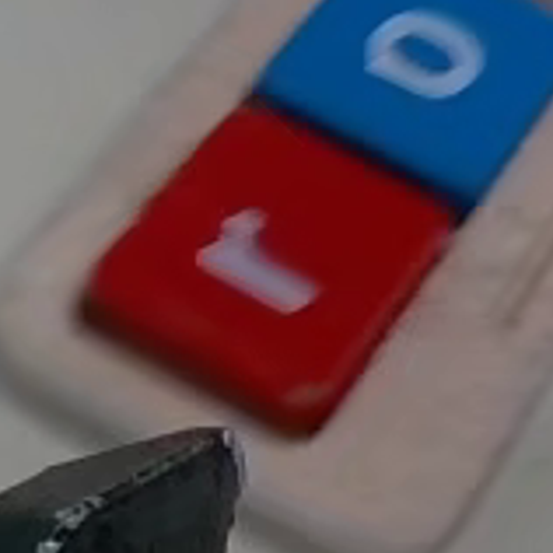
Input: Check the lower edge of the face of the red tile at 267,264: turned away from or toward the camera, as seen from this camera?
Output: toward the camera
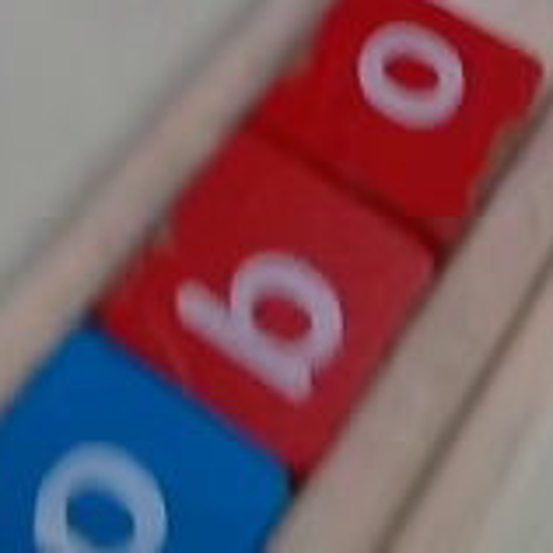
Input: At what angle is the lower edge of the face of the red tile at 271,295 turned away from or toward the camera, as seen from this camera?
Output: toward the camera by 23°
